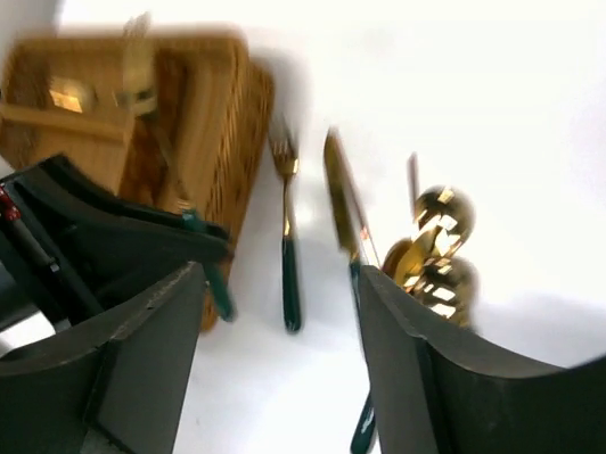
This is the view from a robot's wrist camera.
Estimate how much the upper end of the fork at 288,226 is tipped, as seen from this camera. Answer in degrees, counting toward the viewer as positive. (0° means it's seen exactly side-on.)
-12

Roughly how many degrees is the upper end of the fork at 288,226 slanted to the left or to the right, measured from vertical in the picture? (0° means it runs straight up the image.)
3° left

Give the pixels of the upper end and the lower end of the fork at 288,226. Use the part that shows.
283,120 and 292,332

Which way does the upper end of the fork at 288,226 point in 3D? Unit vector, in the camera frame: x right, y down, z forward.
(-0.05, -0.98, 0.19)

